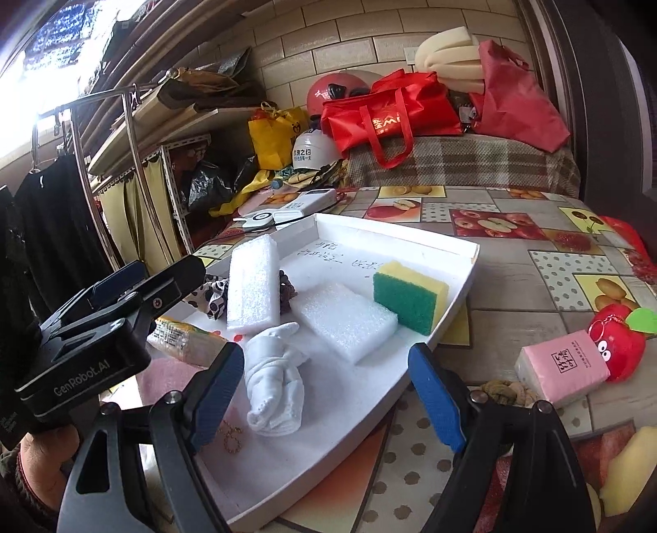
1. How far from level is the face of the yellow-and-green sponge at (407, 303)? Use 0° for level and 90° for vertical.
81 degrees
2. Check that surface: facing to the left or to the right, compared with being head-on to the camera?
Left
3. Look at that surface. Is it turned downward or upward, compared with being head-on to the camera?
Down
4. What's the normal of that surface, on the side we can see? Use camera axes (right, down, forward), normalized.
[-0.73, 0.32, -0.61]
